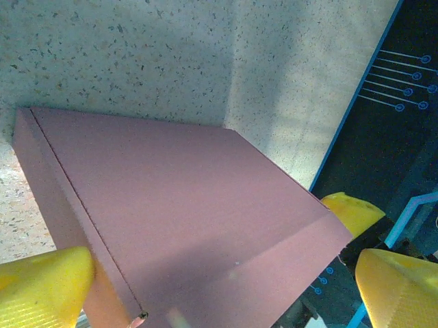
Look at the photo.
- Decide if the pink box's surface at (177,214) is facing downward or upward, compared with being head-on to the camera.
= up
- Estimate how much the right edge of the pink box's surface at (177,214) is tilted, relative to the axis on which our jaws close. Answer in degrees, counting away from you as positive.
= 27
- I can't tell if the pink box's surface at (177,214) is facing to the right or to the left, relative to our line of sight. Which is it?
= right
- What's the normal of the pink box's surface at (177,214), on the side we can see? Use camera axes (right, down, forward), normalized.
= [0.44, -0.79, -0.43]
